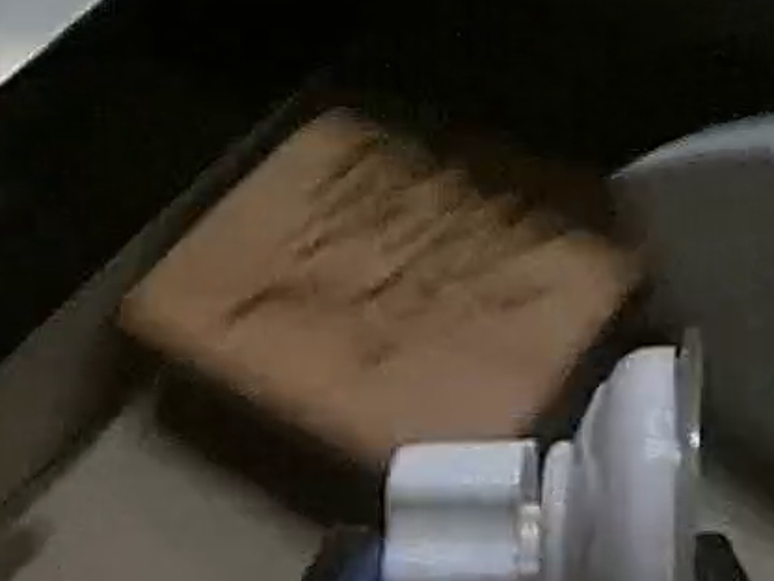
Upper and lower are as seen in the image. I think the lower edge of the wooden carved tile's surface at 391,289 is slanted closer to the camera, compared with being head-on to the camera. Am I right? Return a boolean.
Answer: true
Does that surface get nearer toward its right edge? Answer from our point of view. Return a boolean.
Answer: true
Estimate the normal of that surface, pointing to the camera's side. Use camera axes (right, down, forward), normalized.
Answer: x=-0.25, y=-0.58, z=-0.77
